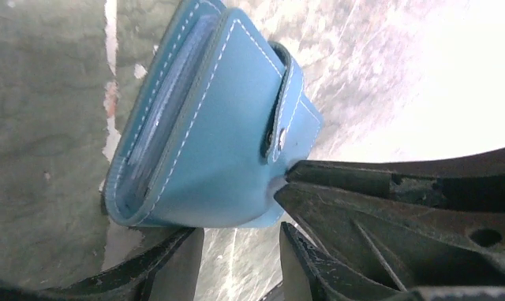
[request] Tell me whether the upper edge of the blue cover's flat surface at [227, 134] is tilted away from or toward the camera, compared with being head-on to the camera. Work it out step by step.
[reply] Normal (right, down, forward): [0.77, 0.37, -0.51]
Result: Toward the camera.
